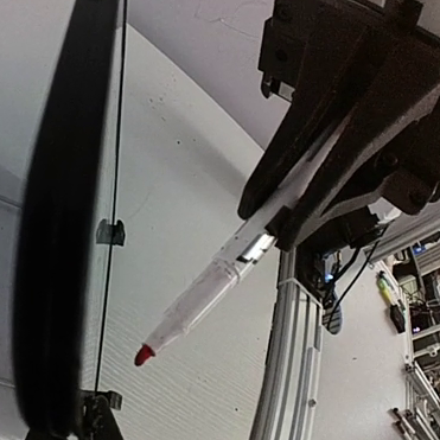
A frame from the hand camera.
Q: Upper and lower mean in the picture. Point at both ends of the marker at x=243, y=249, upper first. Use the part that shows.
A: x=336, y=122 and x=137, y=366
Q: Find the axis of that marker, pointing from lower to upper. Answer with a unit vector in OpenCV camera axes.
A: [0.60, -0.67, 0.45]
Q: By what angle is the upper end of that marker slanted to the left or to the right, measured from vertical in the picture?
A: 39 deg to the right
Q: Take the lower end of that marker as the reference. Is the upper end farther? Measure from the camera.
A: Yep
